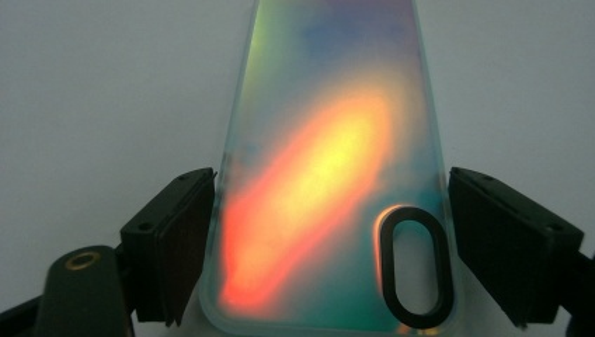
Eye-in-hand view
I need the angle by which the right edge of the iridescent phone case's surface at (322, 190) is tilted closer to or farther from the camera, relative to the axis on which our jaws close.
1 degree farther
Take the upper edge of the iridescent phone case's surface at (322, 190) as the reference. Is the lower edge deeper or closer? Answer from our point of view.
Closer
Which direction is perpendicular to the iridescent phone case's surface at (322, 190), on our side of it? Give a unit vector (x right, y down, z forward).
x=0.01, y=-0.39, z=-0.92
